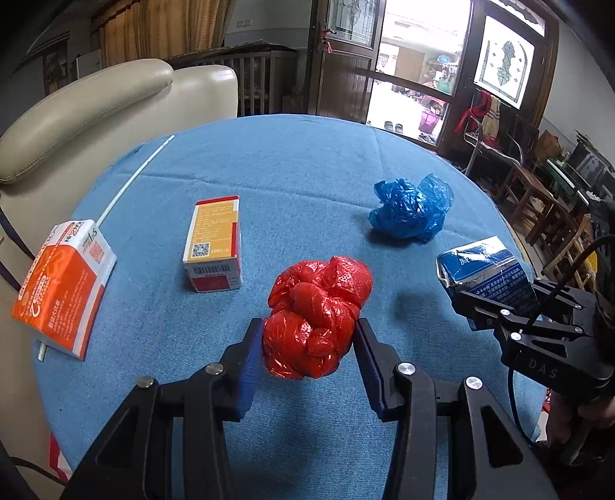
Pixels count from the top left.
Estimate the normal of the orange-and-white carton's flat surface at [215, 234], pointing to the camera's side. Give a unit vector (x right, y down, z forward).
(0.06, -0.65, -0.76)

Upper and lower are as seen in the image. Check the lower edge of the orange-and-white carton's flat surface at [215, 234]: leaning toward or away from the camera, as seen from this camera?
toward

